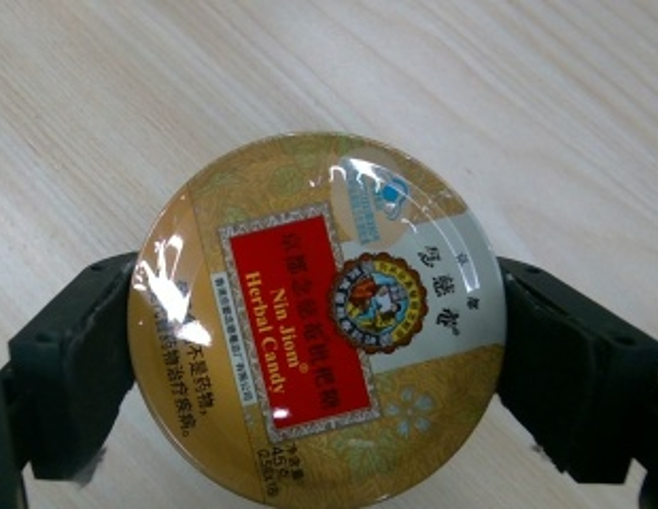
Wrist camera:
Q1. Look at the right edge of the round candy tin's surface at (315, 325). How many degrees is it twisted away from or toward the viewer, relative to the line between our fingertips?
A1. 1 deg toward

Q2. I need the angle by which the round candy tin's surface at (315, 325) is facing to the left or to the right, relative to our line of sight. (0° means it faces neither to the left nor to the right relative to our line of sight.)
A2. 5 deg right

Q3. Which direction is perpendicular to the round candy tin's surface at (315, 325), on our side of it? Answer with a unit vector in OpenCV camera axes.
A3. (0.12, -0.05, -0.99)

